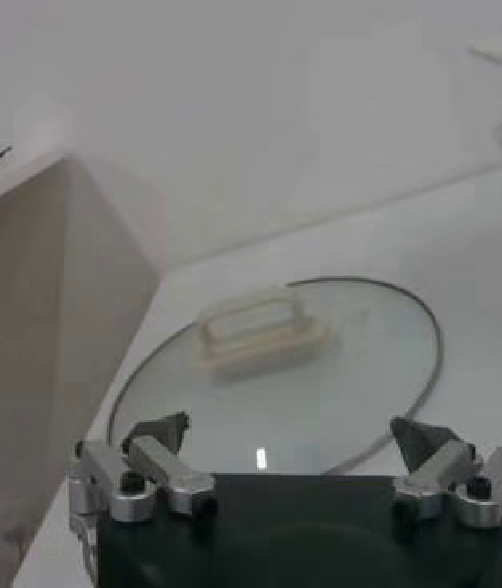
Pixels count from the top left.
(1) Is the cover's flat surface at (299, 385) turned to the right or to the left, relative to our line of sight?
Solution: to the left
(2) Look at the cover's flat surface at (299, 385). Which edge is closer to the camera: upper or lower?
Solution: the lower edge
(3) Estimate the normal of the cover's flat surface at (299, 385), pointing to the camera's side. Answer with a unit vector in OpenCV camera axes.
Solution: x=-0.35, y=-0.82, z=-0.45
